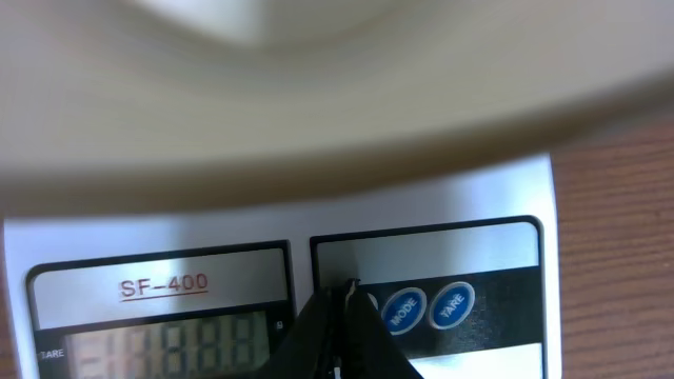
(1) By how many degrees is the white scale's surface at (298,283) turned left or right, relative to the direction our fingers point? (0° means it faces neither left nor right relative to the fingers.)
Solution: 5° right.
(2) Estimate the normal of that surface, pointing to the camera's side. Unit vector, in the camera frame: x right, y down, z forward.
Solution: [0.08, 0.04, -1.00]
